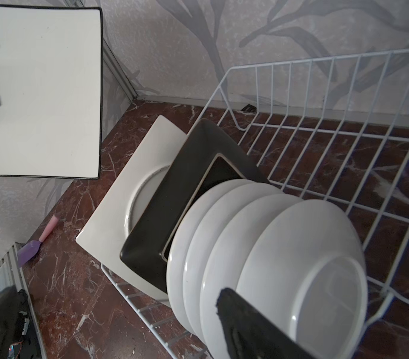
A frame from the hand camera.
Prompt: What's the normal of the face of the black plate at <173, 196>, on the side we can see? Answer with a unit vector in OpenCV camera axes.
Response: (0.38, -0.14, -0.91)

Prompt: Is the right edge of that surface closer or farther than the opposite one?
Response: Farther.

